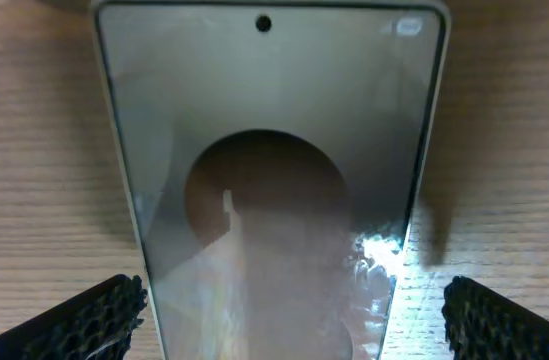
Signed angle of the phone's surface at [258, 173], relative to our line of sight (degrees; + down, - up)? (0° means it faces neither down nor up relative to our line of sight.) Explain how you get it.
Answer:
Normal (right, down, forward): [-0.07, 0.43, -0.90]
Result: 24
